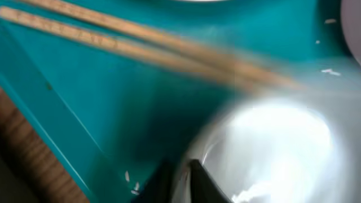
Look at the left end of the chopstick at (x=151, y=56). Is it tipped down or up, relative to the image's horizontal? up
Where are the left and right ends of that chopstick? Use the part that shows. (x=0, y=10) and (x=262, y=89)
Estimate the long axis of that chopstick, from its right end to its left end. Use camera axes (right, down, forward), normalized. (-0.96, -0.29, 0.00)
